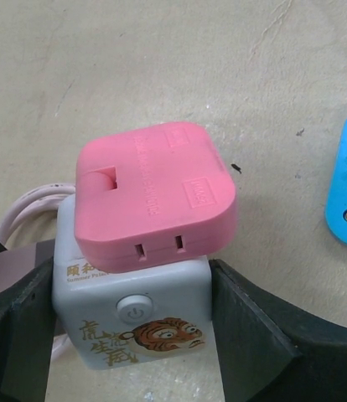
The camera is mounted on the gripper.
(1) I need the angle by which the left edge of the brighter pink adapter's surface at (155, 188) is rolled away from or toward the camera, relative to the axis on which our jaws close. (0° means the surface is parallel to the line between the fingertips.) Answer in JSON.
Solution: {"direction": "away", "degrees": 12}
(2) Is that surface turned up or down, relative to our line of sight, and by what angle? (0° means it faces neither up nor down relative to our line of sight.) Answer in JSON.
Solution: {"direction": "up", "degrees": 47}
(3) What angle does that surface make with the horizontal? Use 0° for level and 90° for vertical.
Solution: 34 degrees
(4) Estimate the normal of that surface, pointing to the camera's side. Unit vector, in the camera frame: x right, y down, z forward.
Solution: x=-0.14, y=-0.70, z=-0.70
